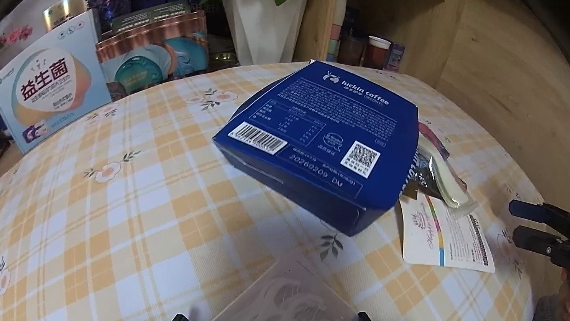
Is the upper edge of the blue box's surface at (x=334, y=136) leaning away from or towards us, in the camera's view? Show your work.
Normal (right, down, forward): x=0.05, y=-0.63, z=-0.78
Result: Away from us.

